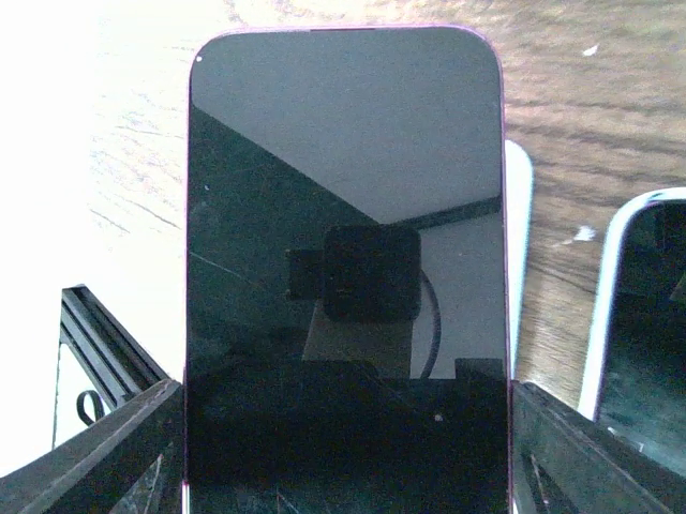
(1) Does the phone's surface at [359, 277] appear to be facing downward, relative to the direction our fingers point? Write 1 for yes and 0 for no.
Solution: 0
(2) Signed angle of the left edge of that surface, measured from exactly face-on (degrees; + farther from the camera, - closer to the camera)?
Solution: 0
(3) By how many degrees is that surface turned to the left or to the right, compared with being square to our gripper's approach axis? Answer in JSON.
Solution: {"direction": "left", "degrees": 2}
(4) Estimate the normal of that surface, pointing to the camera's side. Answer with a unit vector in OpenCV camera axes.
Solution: (-0.05, -0.03, -1.00)
